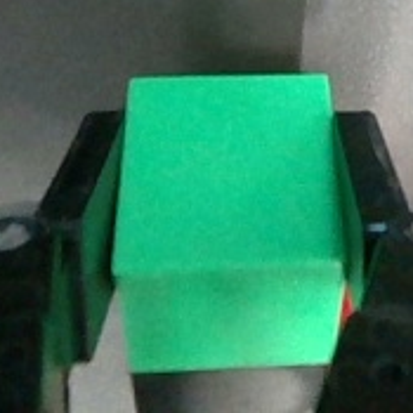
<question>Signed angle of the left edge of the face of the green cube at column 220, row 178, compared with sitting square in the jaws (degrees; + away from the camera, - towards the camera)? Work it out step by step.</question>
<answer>Normal (right, down, forward): (-0.01, -0.50, -0.87)
Line between the fingertips: (1.00, 0.00, -0.10)
Result: -4</answer>
